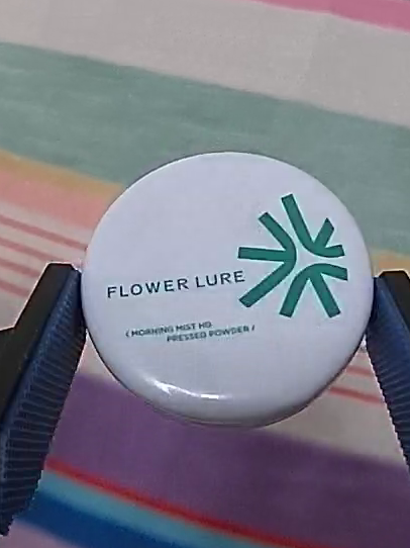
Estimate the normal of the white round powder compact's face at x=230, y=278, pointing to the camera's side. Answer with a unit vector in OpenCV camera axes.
(-0.05, -0.36, -0.93)

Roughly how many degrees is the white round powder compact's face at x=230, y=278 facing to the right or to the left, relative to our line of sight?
To the left by 1°

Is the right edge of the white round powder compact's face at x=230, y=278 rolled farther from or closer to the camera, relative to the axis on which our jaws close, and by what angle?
Closer to the camera by 2°

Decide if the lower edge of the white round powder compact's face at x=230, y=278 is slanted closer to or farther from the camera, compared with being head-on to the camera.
Closer to the camera

